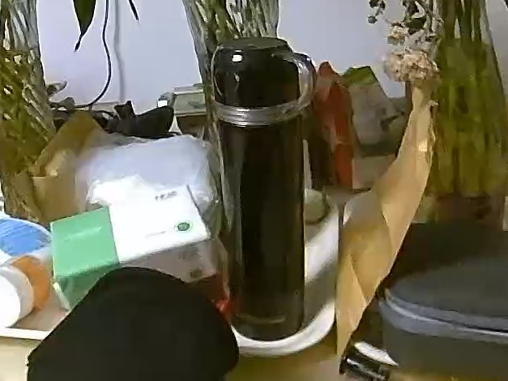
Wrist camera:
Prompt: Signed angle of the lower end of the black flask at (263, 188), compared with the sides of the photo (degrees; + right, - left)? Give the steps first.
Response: Ends: lower (266, 340); upper (253, 37)
Result: 2

